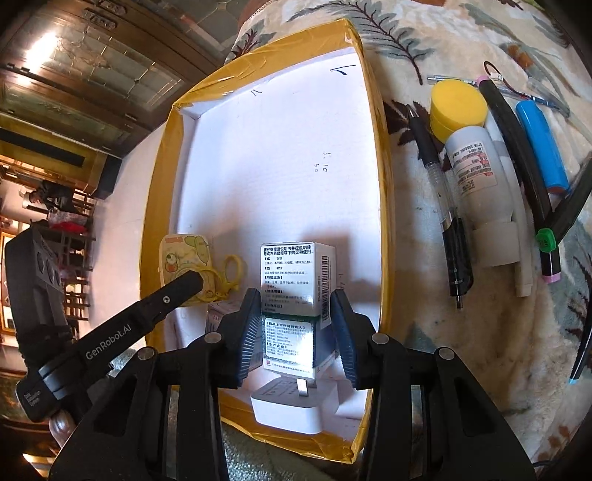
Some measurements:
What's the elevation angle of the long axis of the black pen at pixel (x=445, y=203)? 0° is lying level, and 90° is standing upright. 3°
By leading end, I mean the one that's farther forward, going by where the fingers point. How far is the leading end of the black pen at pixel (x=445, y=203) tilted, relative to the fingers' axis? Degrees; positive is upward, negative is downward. 62
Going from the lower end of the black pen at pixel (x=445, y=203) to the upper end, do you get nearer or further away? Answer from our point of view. Further away
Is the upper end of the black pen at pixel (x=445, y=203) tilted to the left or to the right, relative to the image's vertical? Left
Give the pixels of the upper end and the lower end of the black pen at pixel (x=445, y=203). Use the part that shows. (x=407, y=105) and (x=463, y=308)
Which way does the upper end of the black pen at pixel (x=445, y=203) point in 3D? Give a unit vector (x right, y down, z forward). (-0.09, -0.97, 0.23)
